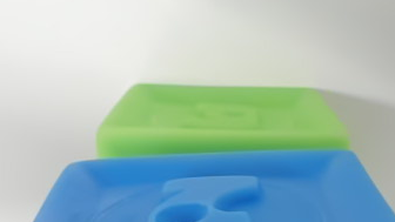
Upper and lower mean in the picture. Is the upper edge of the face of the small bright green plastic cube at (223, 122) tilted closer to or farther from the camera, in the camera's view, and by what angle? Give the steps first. Normal (right, down, forward): [0.03, -0.97, -0.24]
Result: 75° farther from the camera
